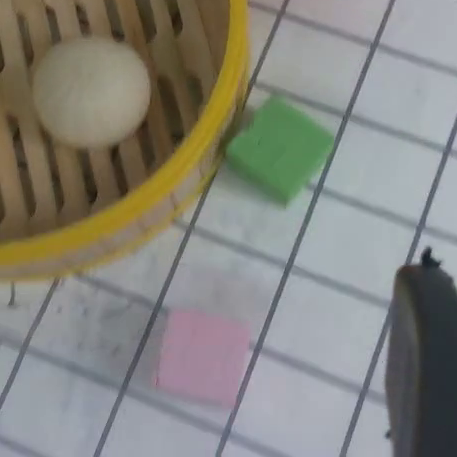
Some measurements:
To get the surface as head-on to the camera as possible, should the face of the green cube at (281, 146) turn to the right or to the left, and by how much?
turn it 5 degrees to the left
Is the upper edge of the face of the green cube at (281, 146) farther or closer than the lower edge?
farther
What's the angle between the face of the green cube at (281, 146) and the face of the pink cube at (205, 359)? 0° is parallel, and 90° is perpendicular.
3 degrees
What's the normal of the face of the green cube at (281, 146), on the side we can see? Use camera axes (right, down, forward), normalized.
(0.02, -0.18, -0.98)
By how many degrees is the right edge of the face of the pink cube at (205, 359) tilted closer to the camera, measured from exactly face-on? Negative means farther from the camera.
1
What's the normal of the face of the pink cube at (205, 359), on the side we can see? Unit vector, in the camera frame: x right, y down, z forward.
(0.00, -0.22, -0.98)
